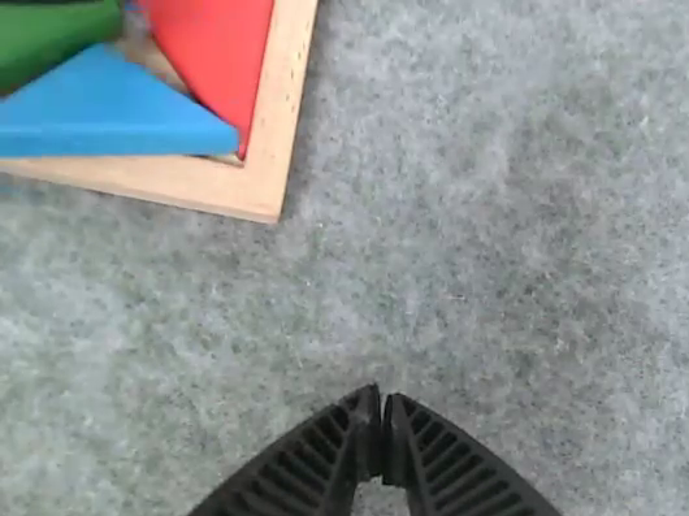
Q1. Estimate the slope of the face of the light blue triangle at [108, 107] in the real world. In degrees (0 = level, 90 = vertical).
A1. 16°

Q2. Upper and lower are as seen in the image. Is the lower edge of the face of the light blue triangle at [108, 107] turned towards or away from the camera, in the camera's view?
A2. Towards the camera

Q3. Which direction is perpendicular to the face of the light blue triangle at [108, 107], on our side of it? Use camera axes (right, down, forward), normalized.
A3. (0.18, -0.43, -0.89)

